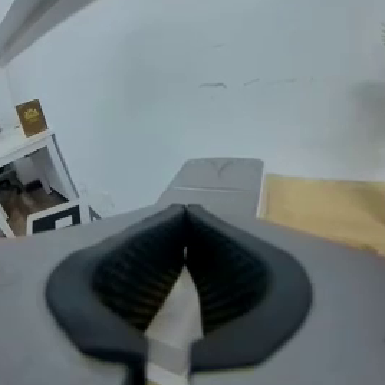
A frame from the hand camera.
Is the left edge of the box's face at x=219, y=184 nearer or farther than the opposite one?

farther

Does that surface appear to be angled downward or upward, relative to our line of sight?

up

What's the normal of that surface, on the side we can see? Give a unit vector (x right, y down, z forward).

[-0.22, -0.76, -0.61]

